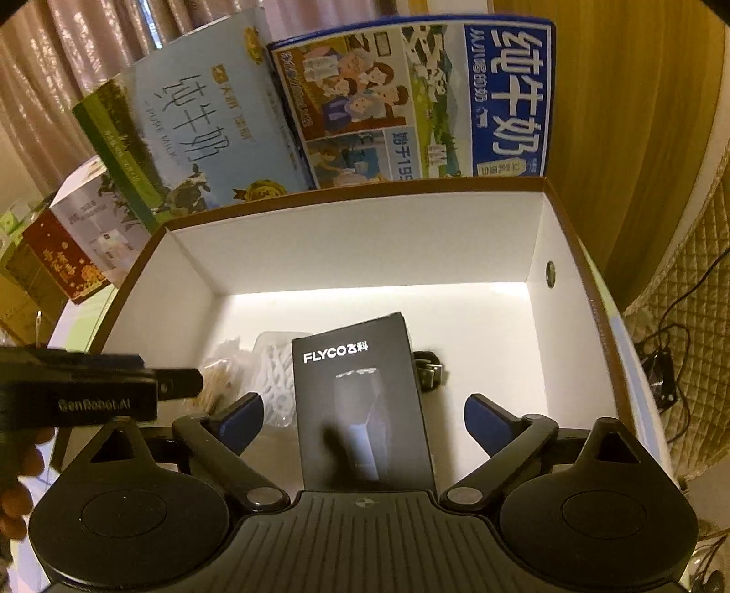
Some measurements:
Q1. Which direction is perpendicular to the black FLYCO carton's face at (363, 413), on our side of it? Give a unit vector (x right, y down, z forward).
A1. x=-0.23, y=-0.45, z=-0.86

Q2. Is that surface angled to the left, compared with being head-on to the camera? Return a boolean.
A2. True

